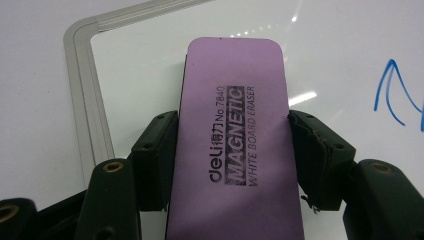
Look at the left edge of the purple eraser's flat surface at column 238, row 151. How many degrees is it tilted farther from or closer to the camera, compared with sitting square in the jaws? 1 degree farther from the camera
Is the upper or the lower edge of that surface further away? the upper edge
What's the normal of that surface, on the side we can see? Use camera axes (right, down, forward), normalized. (-0.01, -0.36, -0.93)
